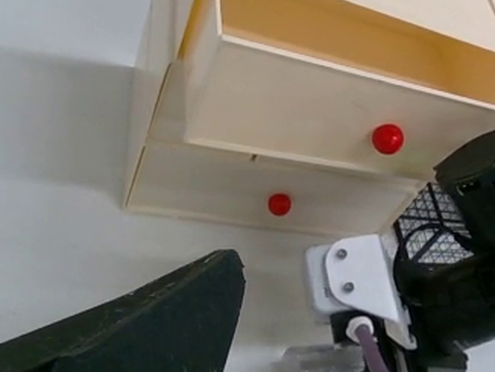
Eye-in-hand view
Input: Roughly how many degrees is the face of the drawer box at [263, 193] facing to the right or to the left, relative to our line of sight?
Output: right by 6 deg
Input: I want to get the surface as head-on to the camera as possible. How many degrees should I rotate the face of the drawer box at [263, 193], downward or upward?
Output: turn it up by 53 deg
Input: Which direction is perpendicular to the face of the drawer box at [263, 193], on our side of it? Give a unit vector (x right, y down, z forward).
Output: [0.05, 0.79, -0.61]
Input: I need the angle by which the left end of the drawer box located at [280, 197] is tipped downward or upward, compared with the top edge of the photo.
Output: up by 8 deg
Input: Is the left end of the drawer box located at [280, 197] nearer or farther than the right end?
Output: nearer
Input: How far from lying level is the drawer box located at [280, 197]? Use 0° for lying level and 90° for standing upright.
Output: 0 deg
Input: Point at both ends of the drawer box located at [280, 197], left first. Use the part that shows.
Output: [130, 176] and [416, 215]
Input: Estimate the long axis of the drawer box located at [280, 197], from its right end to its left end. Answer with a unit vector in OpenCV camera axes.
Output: [-0.96, -0.14, -0.26]
